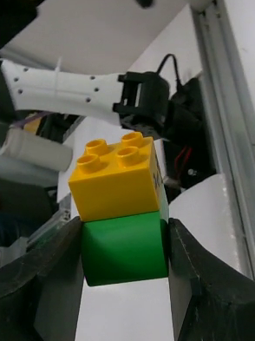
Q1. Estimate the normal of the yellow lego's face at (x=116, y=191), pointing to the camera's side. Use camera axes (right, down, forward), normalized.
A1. x=-0.14, y=0.32, z=-0.94

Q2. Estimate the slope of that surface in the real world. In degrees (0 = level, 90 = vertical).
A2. 60 degrees

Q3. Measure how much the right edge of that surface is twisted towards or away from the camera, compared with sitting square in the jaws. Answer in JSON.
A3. {"direction": "towards", "degrees": 5}

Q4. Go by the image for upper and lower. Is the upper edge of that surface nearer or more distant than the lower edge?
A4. nearer

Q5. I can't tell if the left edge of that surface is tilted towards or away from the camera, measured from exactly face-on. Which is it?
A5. away

